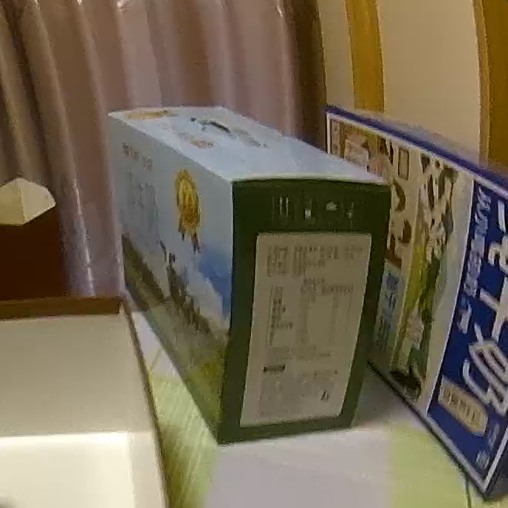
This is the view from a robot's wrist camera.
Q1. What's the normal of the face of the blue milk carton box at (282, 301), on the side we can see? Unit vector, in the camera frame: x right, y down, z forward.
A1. x=0.41, y=0.37, z=-0.83

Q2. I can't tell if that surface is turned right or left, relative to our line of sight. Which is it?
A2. right

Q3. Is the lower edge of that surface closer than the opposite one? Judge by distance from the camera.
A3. no

